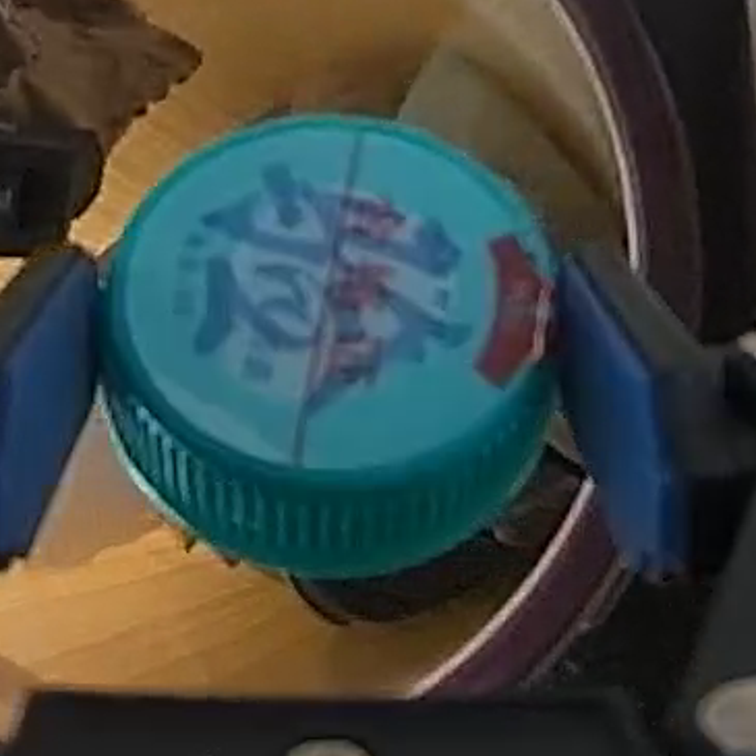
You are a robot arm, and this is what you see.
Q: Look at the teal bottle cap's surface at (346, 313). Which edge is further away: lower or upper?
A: the upper edge
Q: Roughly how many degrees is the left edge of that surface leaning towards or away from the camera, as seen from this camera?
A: 2 degrees towards the camera
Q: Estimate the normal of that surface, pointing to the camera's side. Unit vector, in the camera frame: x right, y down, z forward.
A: x=0.05, y=-0.43, z=-0.90
